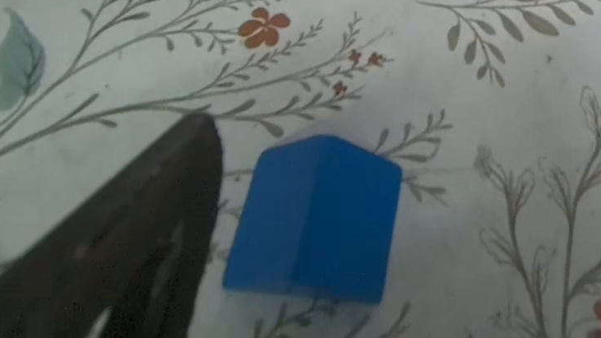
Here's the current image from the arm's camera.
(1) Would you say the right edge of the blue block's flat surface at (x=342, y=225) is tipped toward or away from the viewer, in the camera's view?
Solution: away
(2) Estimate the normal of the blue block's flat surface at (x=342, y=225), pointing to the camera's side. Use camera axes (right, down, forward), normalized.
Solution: (0.55, -0.07, -0.83)
